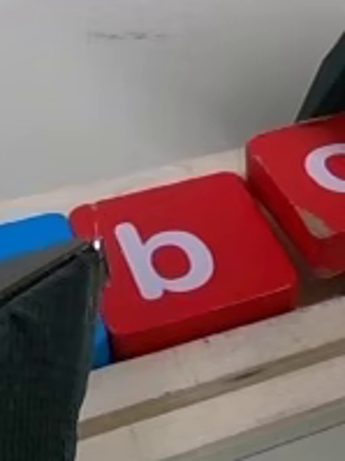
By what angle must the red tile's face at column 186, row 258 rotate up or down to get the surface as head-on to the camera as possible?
turn it down by 44 deg
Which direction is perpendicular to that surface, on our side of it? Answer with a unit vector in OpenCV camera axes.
(-0.05, -0.72, -0.70)
